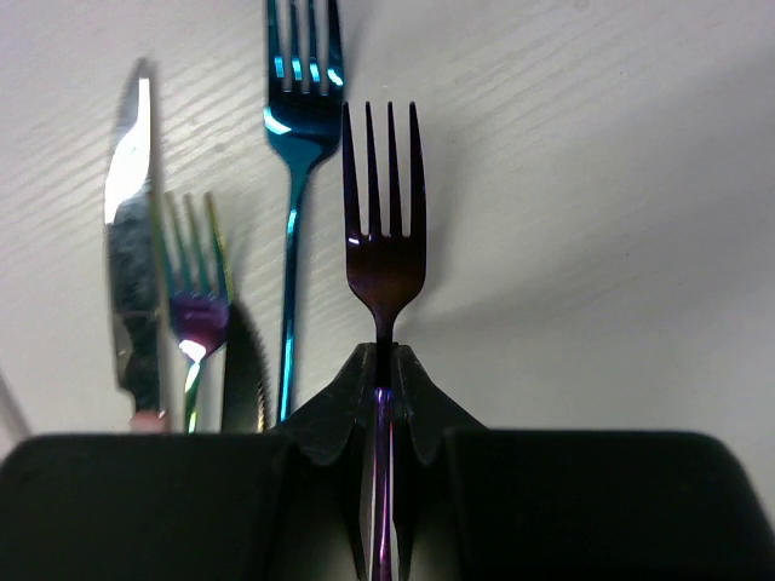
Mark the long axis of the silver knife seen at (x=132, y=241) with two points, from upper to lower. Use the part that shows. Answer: (x=130, y=57) and (x=137, y=413)
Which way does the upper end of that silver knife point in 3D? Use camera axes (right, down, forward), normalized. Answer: (0.11, -0.96, -0.26)
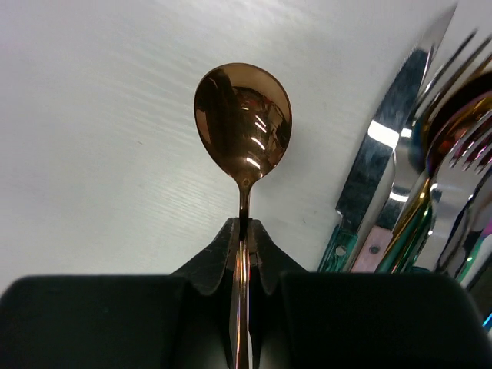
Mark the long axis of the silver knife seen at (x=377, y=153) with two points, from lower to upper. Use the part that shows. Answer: (x=324, y=274) and (x=441, y=4)
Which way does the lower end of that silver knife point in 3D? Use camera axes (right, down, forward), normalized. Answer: (-0.30, 0.92, 0.26)
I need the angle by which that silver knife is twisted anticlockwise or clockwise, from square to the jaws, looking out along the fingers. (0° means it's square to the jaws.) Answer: Clockwise by 21 degrees
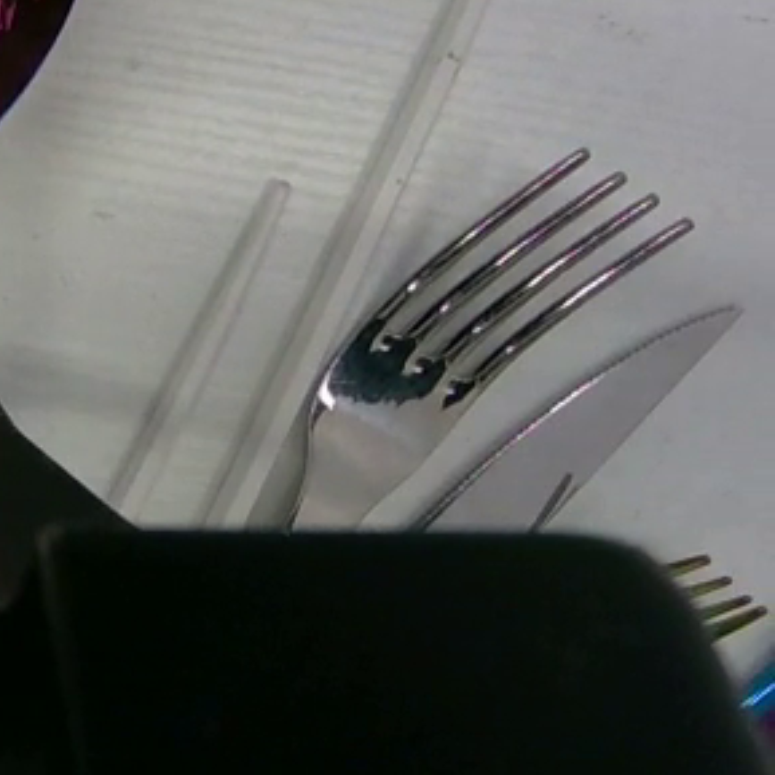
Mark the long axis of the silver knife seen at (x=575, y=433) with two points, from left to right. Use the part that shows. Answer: (x=432, y=549) and (x=733, y=305)
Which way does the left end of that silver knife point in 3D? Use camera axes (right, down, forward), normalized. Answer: (-0.74, 0.67, -0.10)
